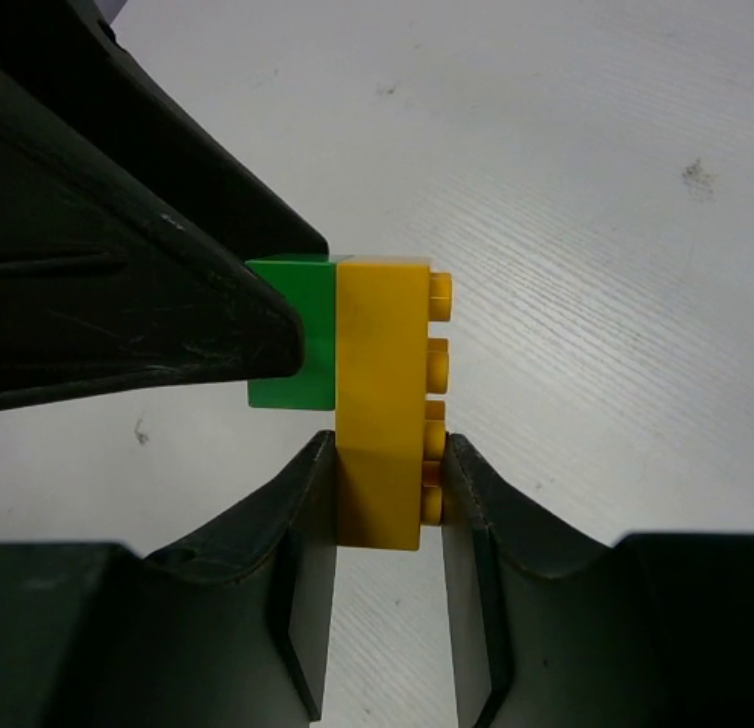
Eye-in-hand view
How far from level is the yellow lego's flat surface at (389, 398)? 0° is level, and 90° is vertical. 30 degrees.
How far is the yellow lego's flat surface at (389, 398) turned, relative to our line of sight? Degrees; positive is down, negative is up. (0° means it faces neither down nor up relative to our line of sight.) 15
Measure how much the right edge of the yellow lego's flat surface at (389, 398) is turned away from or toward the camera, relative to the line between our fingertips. Toward by 5 degrees.
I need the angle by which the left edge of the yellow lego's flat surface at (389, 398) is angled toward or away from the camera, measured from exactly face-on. Away by 6 degrees.
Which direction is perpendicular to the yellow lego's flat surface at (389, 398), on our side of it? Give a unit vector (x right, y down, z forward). (-0.12, 0.20, -0.97)
